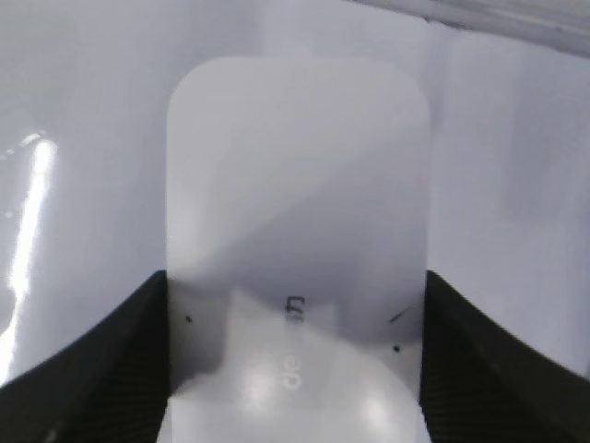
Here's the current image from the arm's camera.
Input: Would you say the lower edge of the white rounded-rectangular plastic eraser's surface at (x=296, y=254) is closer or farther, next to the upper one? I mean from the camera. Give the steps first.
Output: Normal (right, down, forward): (-0.03, 0.13, -0.99)
Result: Farther
